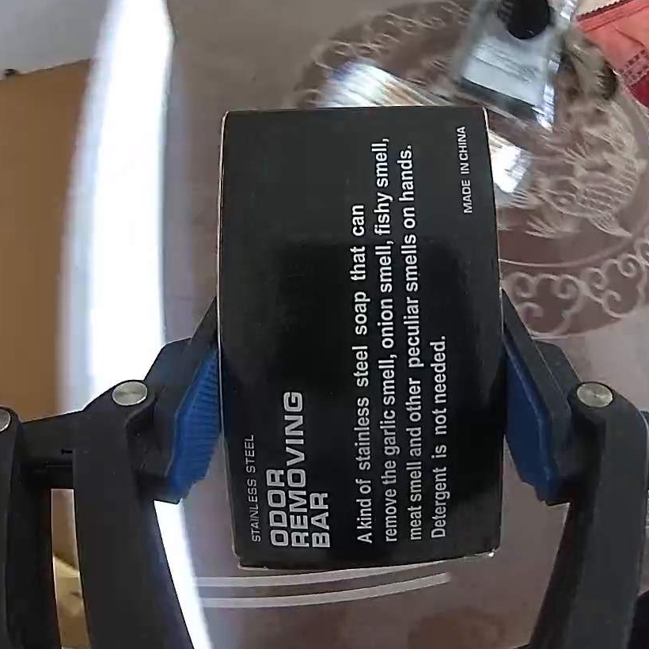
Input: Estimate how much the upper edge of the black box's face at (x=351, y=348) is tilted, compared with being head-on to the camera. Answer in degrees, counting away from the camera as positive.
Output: -3
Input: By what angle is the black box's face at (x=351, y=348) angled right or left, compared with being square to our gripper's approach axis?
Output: 1° right.
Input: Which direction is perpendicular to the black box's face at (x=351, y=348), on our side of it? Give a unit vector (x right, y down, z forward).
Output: (-0.05, 0.01, -1.00)
